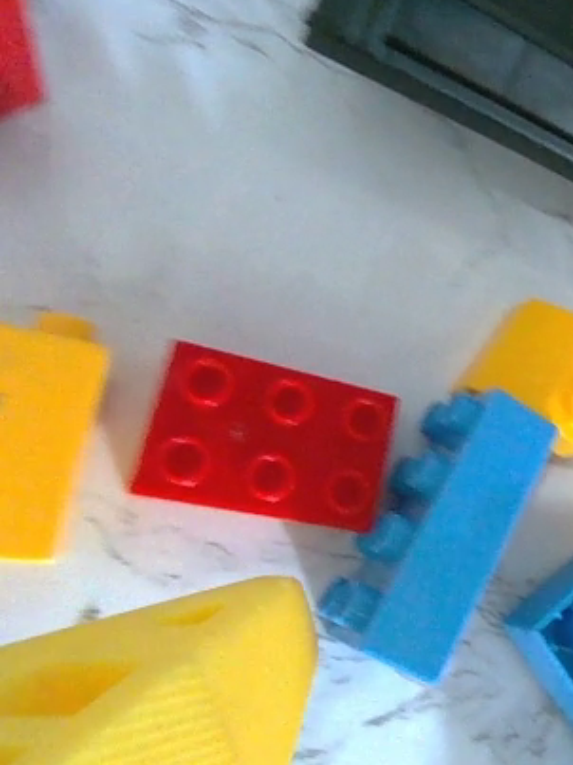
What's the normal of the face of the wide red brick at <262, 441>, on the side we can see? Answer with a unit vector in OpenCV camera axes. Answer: (0.17, -0.15, -0.97)
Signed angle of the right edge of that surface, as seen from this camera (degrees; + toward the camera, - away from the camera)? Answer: -8
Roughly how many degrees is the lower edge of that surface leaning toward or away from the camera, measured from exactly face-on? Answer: 5 degrees toward the camera
